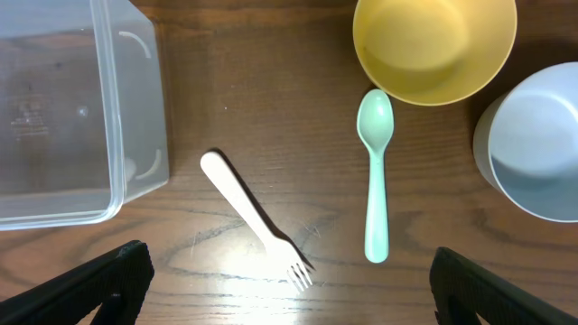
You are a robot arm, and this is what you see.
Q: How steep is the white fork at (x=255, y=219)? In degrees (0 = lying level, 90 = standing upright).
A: 1°.
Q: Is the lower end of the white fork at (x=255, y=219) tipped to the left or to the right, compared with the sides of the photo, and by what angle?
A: Right by 38°.
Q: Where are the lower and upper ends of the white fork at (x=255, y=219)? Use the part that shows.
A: (x=308, y=288) and (x=204, y=154)
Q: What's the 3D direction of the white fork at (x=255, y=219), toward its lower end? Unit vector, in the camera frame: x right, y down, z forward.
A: x=0.60, y=0.80, z=0.04
